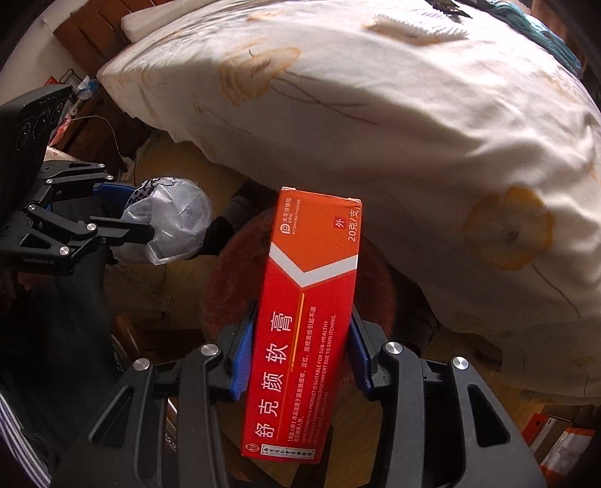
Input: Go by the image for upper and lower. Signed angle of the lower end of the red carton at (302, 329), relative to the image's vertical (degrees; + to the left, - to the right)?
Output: 8
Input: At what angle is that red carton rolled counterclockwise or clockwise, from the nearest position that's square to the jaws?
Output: clockwise by 9°
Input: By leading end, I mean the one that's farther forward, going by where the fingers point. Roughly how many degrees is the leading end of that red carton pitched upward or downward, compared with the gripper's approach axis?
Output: upward by 63°
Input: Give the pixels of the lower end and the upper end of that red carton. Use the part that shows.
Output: (280, 462) and (320, 192)
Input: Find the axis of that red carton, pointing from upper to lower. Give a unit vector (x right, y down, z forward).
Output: [-0.14, 0.96, -0.23]
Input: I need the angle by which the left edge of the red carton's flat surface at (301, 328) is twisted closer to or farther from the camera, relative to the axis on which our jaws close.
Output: closer to the camera by 1°
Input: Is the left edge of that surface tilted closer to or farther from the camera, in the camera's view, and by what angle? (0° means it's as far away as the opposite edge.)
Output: closer to the camera by 3°
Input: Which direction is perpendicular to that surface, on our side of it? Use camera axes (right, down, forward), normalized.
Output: [0.04, -0.23, -0.97]
